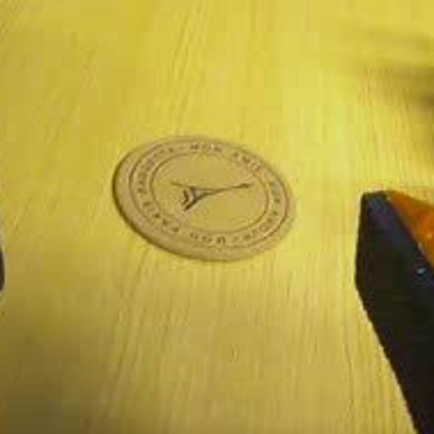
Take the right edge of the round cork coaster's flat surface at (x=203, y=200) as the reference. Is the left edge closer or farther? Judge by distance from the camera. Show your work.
Normal (right, down, forward): [0.25, -0.59, -0.77]
Result: Closer
